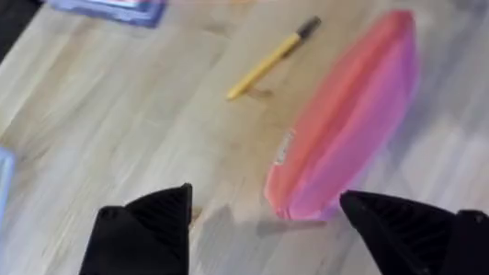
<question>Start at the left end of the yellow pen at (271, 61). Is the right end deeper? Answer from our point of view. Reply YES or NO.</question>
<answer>YES</answer>
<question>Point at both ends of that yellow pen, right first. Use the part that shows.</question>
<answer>(319, 18) and (227, 98)</answer>
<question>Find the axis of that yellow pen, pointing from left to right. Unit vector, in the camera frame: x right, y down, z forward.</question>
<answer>[0.75, -0.65, 0.15]</answer>
